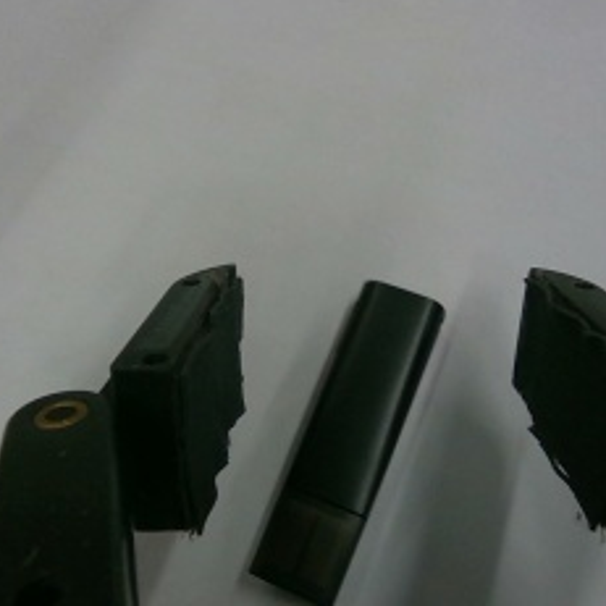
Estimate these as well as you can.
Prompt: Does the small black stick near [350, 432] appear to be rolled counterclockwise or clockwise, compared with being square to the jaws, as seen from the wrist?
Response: clockwise

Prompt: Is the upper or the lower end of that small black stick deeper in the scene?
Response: the upper end

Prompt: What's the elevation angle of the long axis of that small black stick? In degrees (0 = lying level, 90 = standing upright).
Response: 1°

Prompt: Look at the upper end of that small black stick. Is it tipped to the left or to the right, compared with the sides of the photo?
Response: to the right

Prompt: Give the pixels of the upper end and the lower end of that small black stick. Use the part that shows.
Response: [406, 289] and [288, 591]

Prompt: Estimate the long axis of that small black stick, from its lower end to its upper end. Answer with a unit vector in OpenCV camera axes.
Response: x=0.40, y=-0.85, z=0.35

